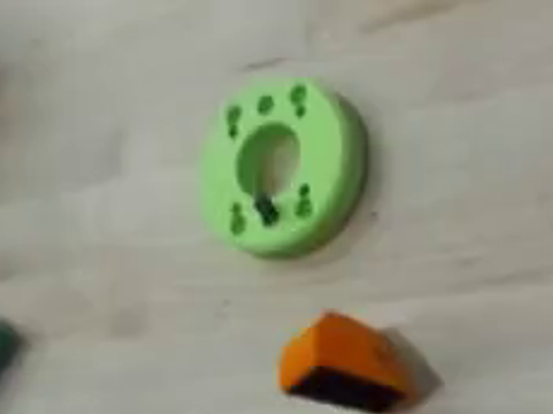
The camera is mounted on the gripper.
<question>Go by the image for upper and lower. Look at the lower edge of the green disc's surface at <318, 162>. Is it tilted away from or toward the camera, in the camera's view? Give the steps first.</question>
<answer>Normal (right, down, forward): [-0.56, -0.29, -0.78]
Result: Toward the camera.</answer>
